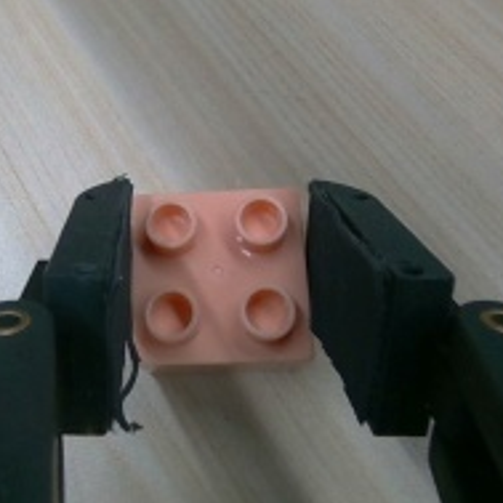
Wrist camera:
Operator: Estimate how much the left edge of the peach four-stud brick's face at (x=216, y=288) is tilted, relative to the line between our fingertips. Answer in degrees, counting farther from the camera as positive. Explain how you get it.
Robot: Normal (right, down, forward): [0.07, -0.22, -0.97]
Line between the fingertips: [0.99, 0.00, 0.15]
Result: 4
